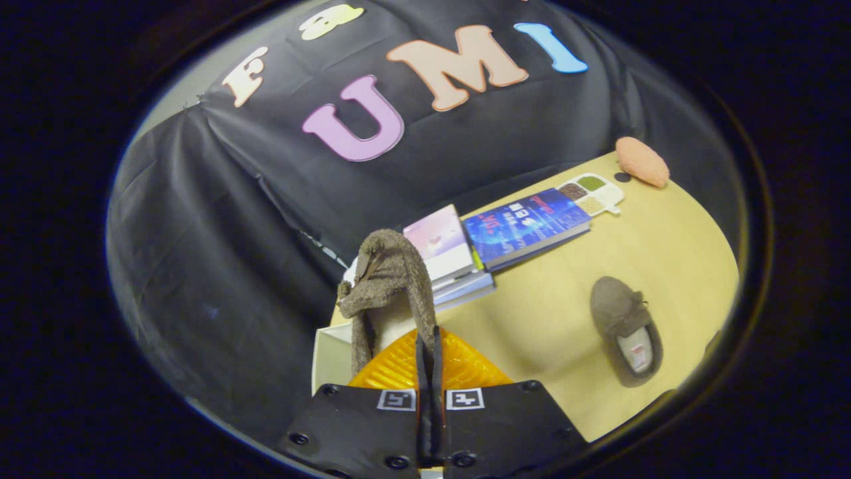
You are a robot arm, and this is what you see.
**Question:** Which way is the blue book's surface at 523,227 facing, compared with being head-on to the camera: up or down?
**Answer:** up

